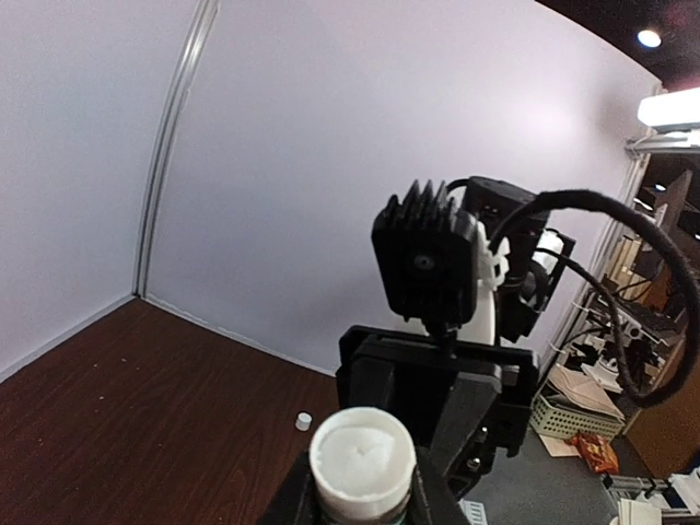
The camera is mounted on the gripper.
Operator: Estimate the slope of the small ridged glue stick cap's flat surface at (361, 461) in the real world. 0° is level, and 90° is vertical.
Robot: 39°
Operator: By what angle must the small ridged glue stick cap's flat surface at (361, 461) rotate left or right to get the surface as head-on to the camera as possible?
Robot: turn it 5° right
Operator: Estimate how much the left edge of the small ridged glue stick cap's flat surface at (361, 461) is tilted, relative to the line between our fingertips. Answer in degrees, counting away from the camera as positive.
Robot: 5
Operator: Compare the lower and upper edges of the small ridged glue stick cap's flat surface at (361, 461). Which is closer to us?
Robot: lower
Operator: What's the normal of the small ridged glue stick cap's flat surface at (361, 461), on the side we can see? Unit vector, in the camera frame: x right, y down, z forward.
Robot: (-0.11, -0.66, -0.74)
